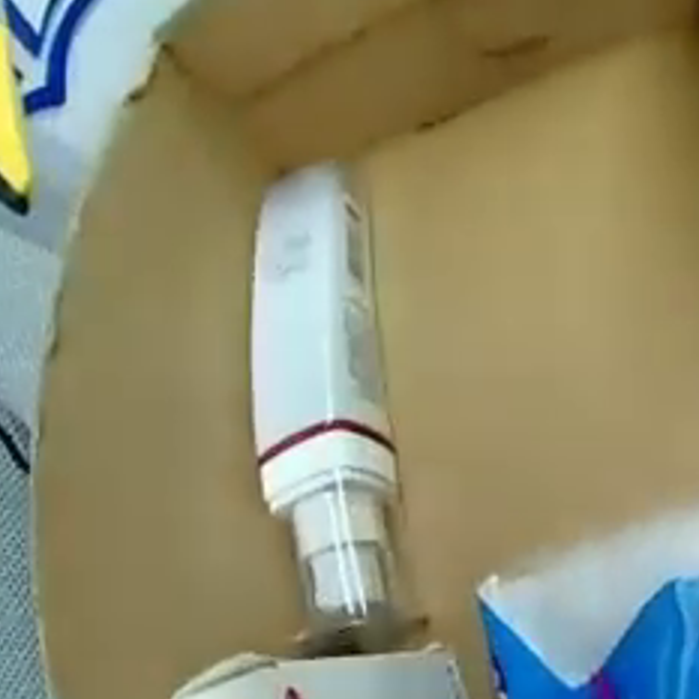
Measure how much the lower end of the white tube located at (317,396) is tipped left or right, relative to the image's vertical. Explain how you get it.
Ends: lower (360,625); upper (315,164)
Result: 6 degrees right
